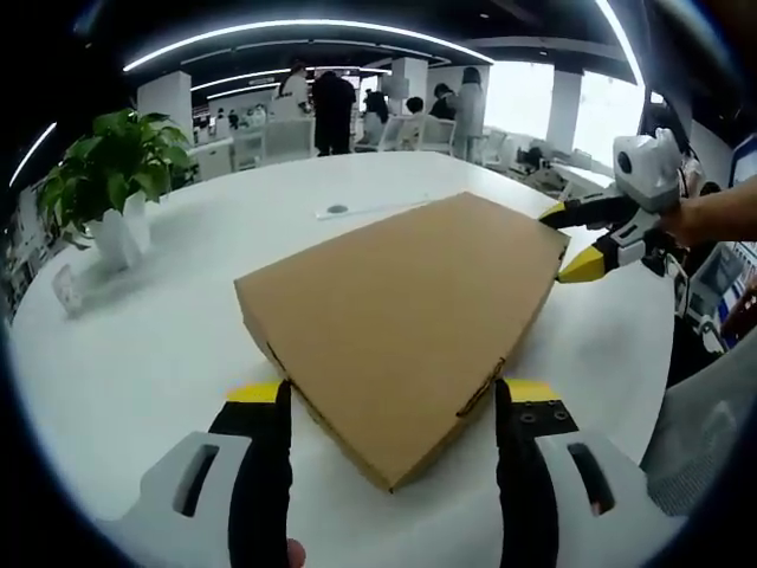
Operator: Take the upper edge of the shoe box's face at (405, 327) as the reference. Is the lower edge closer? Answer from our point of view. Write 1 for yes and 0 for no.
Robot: 1
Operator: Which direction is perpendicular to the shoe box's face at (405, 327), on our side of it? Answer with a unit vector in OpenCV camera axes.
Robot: [0.04, -0.75, -0.66]
